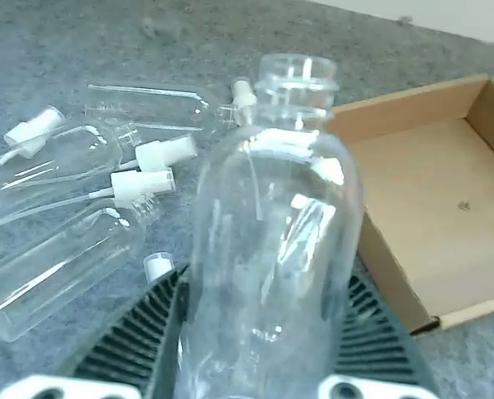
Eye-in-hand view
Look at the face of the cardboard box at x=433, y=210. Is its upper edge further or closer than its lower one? Further.
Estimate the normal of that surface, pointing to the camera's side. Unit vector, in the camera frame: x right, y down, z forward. x=0.06, y=-0.54, z=-0.84
